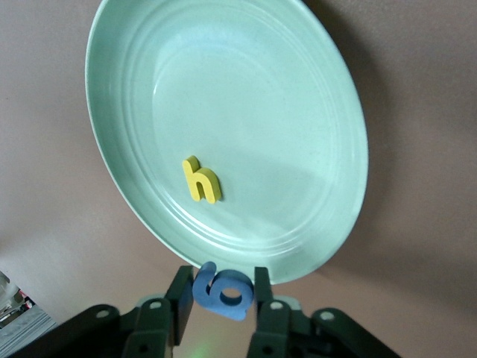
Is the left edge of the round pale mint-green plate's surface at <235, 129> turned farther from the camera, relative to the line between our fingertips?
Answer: yes
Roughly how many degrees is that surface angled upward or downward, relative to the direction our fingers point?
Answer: down by 23 deg
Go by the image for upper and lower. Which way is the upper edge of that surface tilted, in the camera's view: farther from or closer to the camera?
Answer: closer
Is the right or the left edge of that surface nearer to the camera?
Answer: right
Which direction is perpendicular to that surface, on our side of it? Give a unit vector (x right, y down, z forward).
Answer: [-0.52, 0.40, -0.75]
